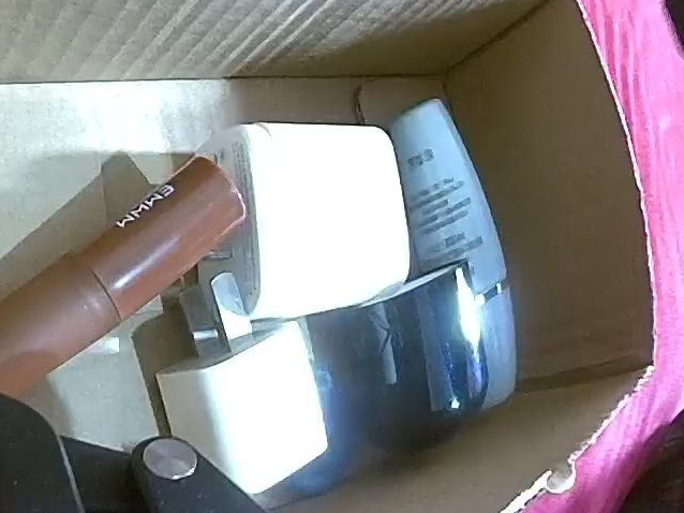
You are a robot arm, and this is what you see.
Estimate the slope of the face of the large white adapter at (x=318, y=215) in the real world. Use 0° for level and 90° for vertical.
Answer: 2 degrees
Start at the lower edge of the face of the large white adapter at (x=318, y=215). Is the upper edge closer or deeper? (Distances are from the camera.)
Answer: Deeper
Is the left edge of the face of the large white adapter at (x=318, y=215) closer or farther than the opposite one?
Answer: Closer
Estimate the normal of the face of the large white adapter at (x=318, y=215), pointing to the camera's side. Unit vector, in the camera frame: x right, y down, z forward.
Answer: x=0.69, y=-0.15, z=-0.71
